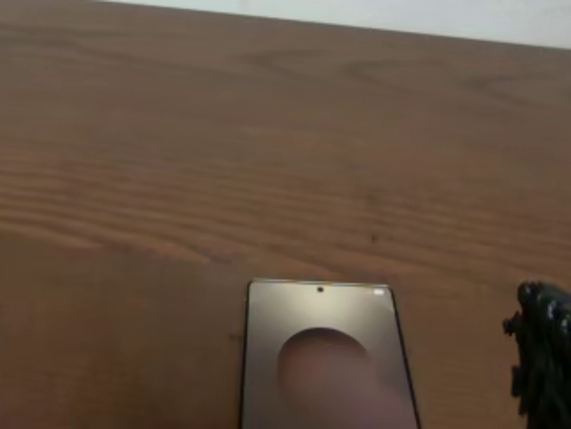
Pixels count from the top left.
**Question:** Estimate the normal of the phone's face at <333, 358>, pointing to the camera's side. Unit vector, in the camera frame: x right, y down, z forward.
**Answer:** x=0.11, y=-0.71, z=-0.69

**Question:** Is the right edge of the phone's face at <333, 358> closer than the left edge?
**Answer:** No.

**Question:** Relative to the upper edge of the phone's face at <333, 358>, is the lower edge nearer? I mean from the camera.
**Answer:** Yes.

